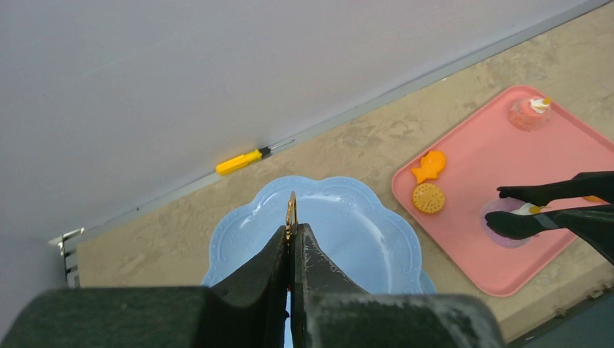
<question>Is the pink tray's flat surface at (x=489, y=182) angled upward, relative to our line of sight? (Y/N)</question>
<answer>Y</answer>
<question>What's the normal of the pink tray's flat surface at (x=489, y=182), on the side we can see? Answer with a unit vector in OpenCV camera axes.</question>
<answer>(-0.14, -0.41, -0.90)</answer>
